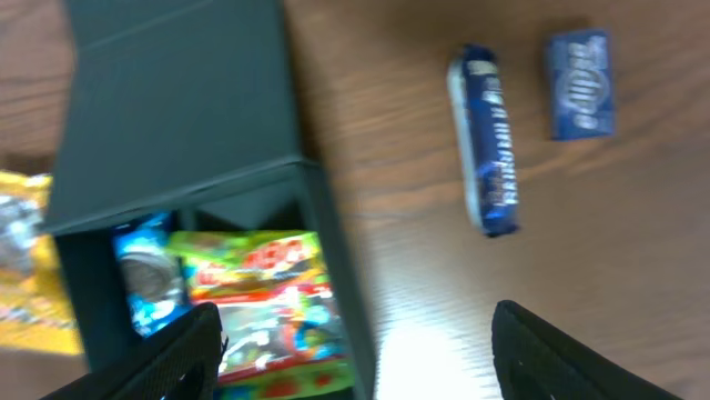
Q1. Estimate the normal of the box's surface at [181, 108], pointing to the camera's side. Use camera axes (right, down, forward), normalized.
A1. [-0.21, -0.37, -0.90]

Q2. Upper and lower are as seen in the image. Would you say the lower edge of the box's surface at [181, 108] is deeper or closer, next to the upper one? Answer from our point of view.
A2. Closer.

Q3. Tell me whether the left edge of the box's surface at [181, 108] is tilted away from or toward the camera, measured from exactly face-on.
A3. Away from the camera.

